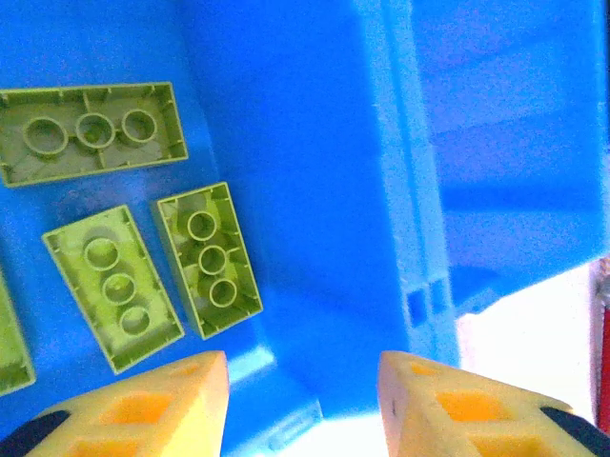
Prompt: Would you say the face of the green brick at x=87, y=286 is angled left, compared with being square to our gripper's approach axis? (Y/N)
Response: N

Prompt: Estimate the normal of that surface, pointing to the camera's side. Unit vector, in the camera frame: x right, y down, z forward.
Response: (0.58, 0.05, -0.81)

